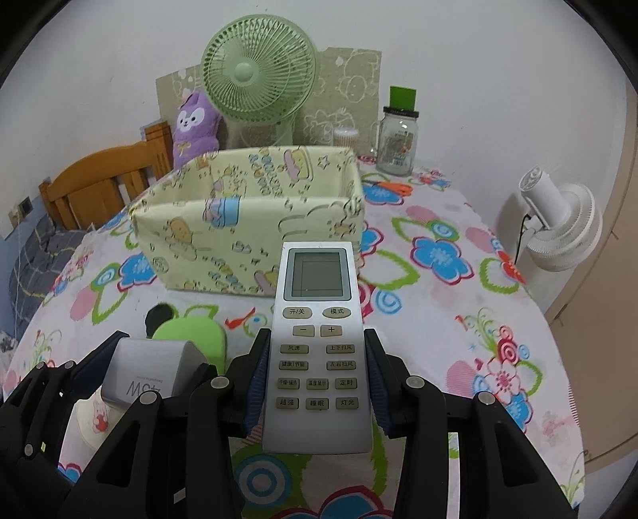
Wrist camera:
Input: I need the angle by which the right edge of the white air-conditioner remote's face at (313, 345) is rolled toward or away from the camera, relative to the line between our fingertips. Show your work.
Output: Normal (right, down, forward): (-0.04, -0.71, -0.70)
Line between the fingertips: (1.00, 0.00, 0.01)
Result: 3 degrees toward
